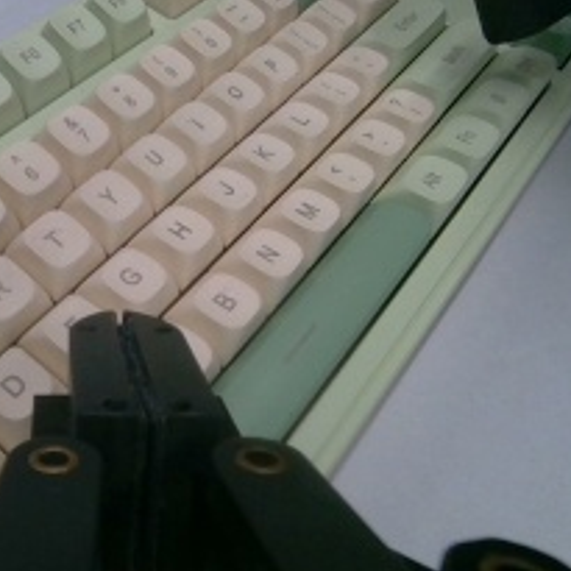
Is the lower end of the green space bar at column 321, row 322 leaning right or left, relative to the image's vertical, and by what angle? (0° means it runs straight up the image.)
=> 39 deg left
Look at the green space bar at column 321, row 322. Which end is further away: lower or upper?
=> upper
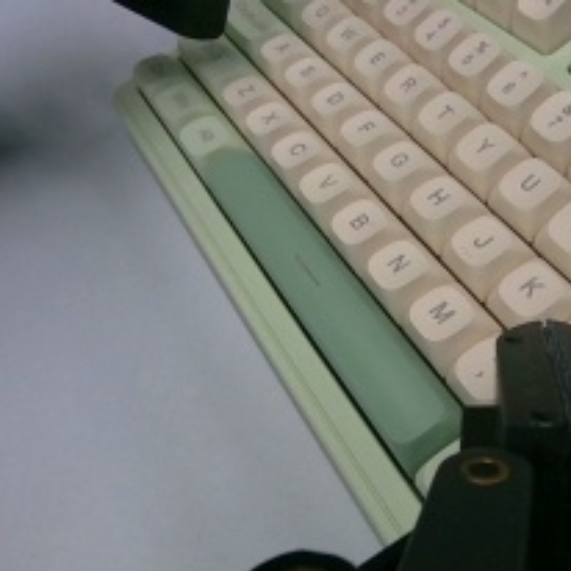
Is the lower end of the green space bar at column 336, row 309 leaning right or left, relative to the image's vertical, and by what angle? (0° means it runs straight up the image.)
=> 36 deg right
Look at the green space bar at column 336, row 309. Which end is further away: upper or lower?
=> upper
